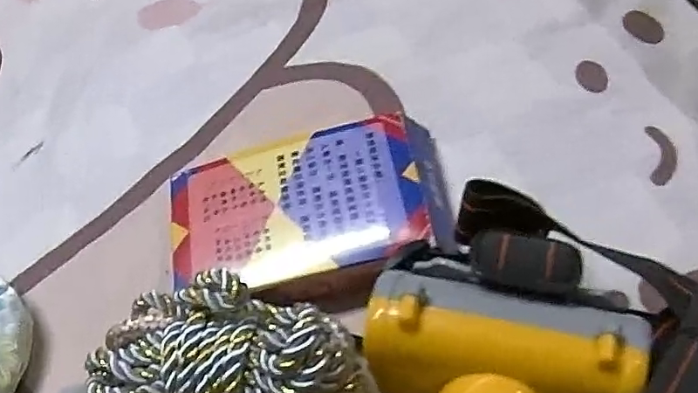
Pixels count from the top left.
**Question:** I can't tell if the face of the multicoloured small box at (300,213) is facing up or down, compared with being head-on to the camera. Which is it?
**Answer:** up

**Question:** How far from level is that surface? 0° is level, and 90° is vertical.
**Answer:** 1°

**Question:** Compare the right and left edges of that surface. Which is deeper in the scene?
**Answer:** left

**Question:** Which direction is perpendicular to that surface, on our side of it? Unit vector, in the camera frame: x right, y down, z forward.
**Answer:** [-0.23, -0.55, -0.80]

